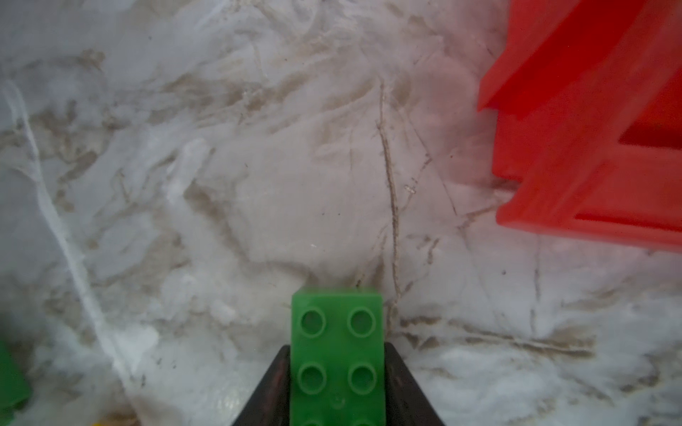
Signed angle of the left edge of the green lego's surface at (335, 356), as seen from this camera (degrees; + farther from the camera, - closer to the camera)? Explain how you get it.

Normal (right, down, forward): [-0.01, -0.17, -0.99]
Result: 2

